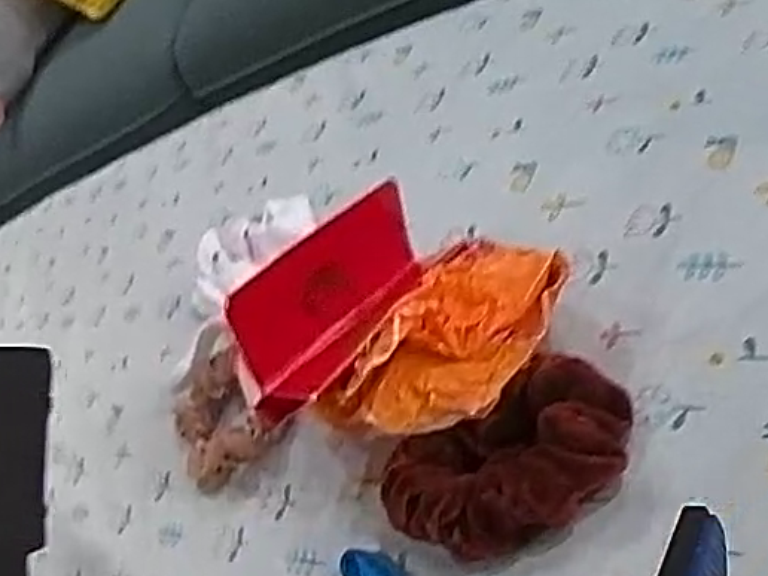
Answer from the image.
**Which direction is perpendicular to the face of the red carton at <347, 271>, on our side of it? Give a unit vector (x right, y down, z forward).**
(0.54, 0.30, -0.78)

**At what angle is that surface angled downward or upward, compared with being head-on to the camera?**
down by 19°

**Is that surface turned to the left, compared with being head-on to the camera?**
no

